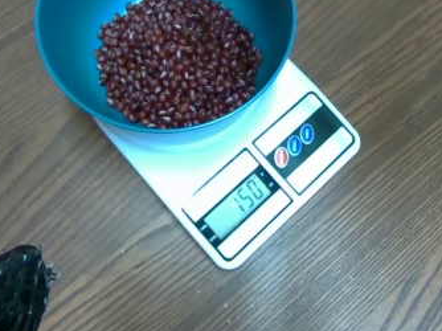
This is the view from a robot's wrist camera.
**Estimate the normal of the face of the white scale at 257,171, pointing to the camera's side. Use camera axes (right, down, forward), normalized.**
(0.07, -0.12, -0.99)

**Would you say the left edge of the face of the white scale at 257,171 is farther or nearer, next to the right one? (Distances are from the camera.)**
Nearer.

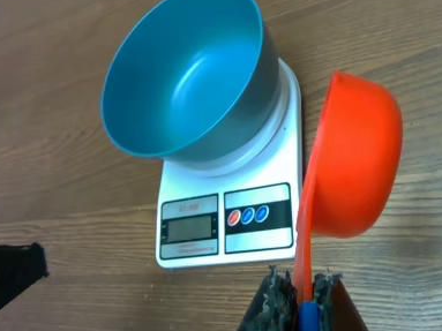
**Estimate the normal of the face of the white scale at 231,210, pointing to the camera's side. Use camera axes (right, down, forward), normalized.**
(-0.57, -0.24, -0.79)

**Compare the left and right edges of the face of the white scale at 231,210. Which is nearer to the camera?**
Right.

